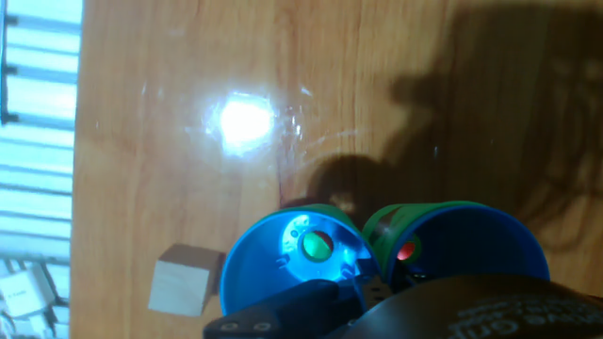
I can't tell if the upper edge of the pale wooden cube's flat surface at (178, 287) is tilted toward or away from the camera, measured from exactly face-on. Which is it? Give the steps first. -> Normal (right, down, forward): [0.01, 0.12, -0.99]
Result: toward
